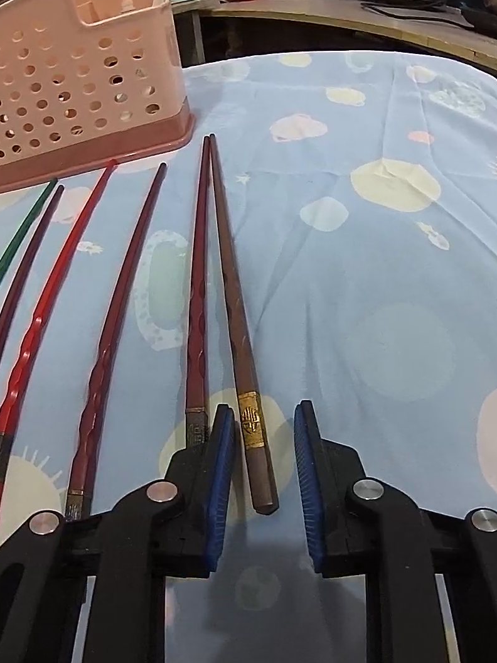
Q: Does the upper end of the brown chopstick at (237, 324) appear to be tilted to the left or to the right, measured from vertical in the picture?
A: left
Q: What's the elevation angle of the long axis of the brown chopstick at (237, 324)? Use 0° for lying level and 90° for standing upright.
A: 1 degree
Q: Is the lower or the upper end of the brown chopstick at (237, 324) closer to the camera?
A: lower
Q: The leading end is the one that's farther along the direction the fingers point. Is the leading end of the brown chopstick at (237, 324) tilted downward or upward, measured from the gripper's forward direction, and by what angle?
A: 37 degrees up
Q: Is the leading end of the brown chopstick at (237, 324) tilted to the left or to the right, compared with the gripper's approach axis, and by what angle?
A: 12 degrees left
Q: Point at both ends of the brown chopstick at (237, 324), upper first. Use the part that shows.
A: (212, 134) and (268, 514)
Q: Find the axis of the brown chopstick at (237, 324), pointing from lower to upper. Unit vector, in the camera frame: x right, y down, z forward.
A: x=-0.13, y=-0.79, z=0.59
